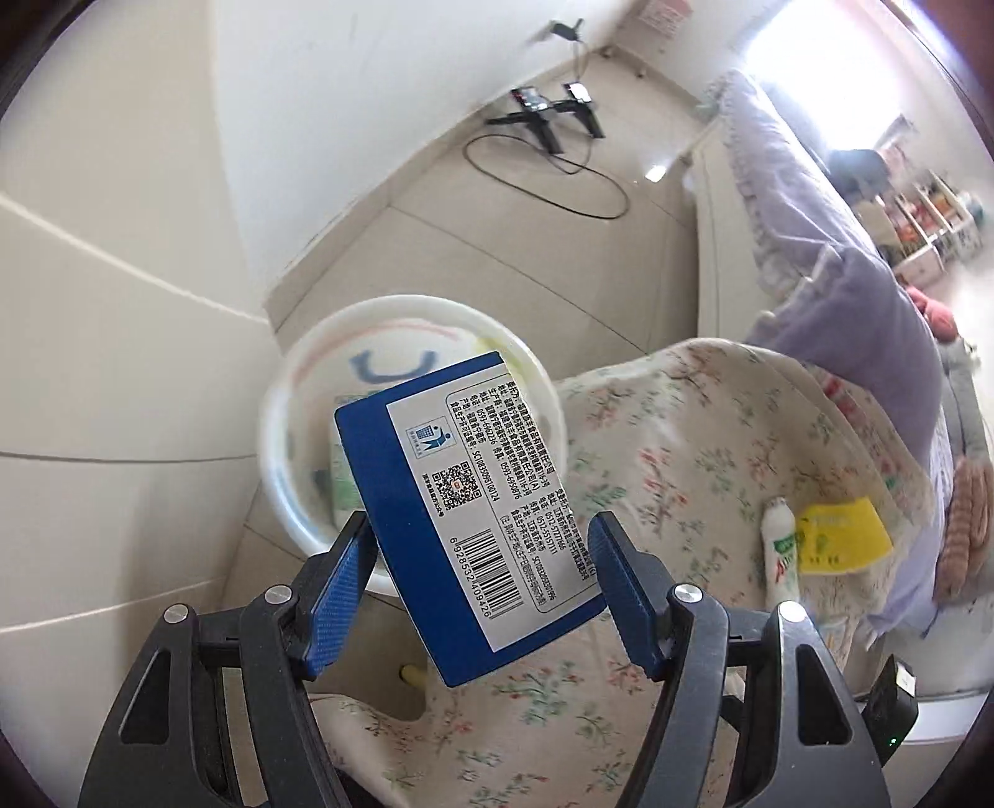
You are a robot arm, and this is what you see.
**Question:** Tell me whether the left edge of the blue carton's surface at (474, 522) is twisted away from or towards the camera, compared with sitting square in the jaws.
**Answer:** towards the camera

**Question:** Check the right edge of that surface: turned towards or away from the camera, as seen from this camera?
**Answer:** away from the camera

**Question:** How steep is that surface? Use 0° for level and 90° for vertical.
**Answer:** 8°

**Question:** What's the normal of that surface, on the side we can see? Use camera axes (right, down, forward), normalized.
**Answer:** x=0.20, y=-0.31, z=-0.93

